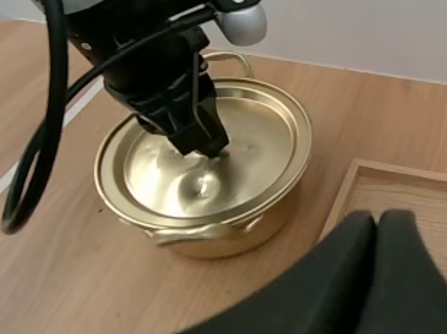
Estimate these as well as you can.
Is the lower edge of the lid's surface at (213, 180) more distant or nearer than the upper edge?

Nearer

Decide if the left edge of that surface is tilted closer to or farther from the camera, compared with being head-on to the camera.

Farther

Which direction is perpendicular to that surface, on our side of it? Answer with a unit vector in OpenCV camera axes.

[-0.21, -0.66, -0.72]

